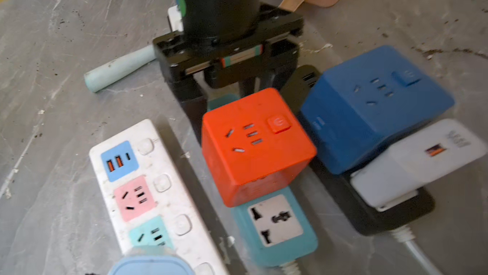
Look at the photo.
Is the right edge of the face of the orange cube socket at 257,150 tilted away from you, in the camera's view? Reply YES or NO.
YES
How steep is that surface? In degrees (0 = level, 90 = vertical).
1 degree
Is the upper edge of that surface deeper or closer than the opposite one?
deeper
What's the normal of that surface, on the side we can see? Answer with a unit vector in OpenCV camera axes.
[0.14, -0.46, -0.88]
